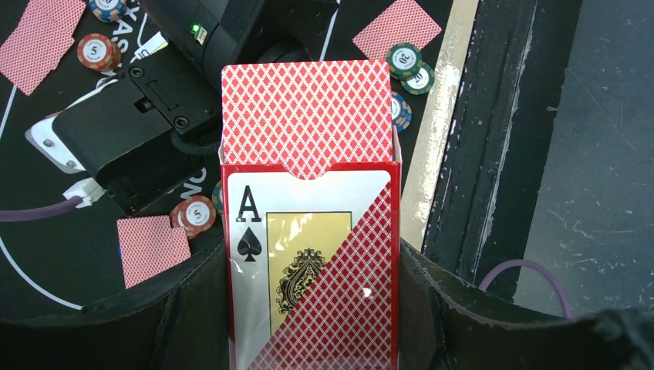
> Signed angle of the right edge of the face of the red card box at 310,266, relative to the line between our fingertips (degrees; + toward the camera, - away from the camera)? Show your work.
Normal (right, down, forward): (-0.05, 0.02, -1.00)
Line between the fingertips: (1.00, 0.01, 0.00)
Result: 3
